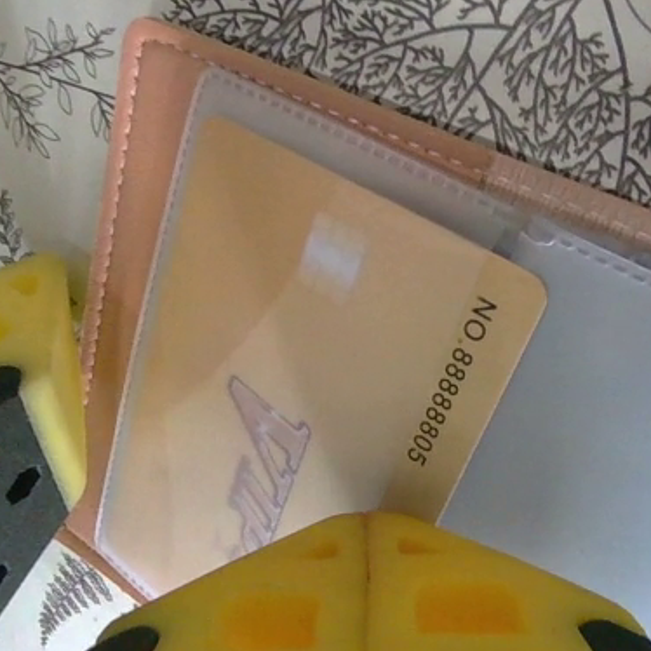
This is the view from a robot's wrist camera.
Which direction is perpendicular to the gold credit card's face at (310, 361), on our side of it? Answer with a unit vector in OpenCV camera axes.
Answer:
(-0.49, 0.23, -0.84)
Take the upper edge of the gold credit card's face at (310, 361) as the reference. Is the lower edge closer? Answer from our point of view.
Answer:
No.
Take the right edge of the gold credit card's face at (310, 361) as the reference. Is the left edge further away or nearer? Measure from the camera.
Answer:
Further away.
